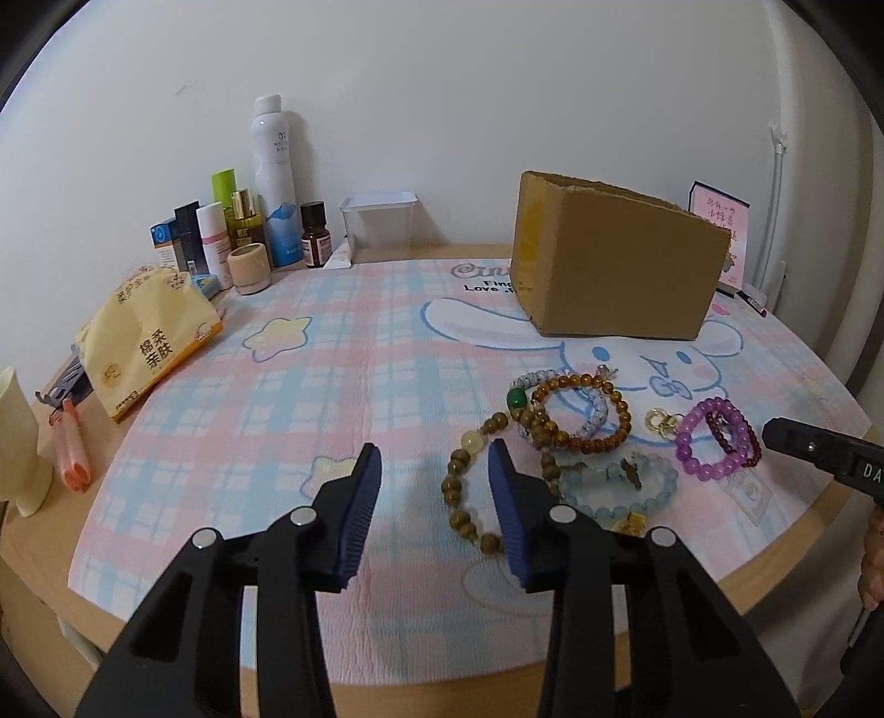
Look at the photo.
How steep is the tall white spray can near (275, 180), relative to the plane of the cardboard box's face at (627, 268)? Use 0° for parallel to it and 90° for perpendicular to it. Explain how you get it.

Ends: upper (267, 95); lower (289, 265)
Axis, lower to upper (right, down, forward): [-0.03, -0.83, -0.55]
Other normal: [0.04, 0.60, -0.80]
Result: 4 deg

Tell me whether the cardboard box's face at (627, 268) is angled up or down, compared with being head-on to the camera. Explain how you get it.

Normal (right, down, forward): [0.04, 0.60, -0.80]
Result: down

